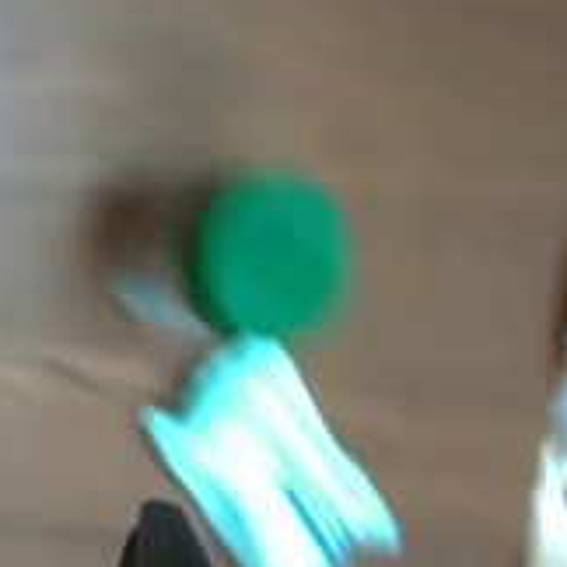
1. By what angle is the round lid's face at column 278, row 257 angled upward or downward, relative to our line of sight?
0°
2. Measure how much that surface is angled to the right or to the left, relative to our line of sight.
to the right by 38°
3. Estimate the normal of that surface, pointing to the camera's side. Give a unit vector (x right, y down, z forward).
(0.62, 0.02, -0.79)
